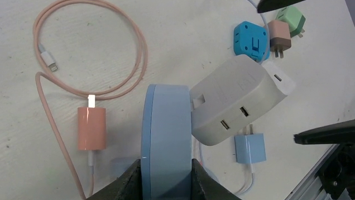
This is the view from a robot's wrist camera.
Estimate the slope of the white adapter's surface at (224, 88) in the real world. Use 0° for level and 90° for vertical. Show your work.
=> Normal (right, down, forward): (-0.61, -0.53, -0.59)
Up: (0.43, -0.17, -0.89)
Result: 69°
